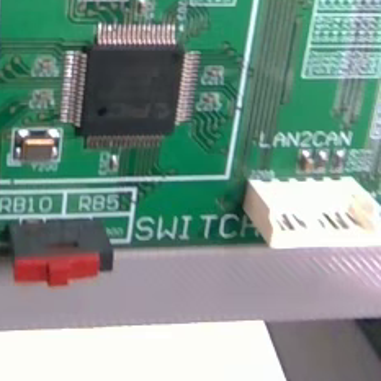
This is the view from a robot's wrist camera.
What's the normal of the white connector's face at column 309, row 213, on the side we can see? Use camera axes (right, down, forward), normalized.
x=0.39, y=-0.44, z=-0.81

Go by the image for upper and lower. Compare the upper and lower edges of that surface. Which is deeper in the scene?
upper

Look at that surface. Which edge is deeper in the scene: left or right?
right

